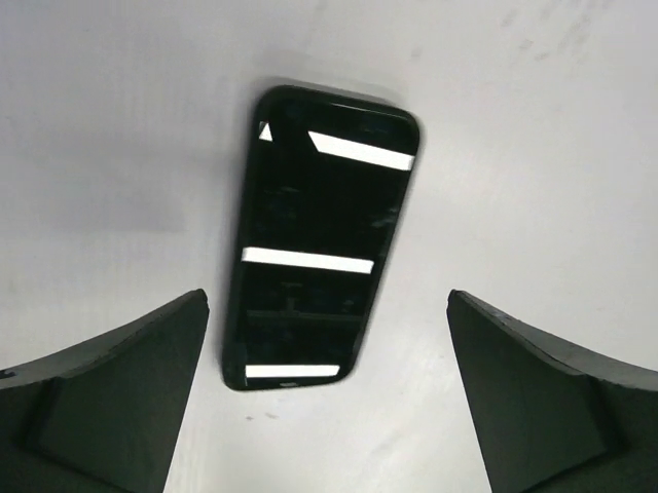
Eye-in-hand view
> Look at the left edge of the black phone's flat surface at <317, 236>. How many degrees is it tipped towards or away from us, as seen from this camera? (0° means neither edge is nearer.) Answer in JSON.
{"direction": "towards", "degrees": 20}
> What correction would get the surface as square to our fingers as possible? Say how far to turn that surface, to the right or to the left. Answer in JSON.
{"turn": "left", "degrees": 21}
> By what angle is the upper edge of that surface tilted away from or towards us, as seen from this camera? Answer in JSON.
{"direction": "towards", "degrees": 27}
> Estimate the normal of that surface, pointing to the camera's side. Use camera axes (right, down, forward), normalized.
[0.33, 0.45, -0.83]
